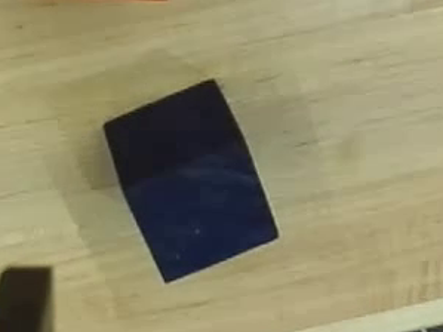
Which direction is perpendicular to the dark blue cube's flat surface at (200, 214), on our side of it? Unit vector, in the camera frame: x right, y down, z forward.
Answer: x=0.17, y=0.49, z=-0.85
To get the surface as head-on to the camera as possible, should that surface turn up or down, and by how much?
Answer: turn it up by 32 degrees
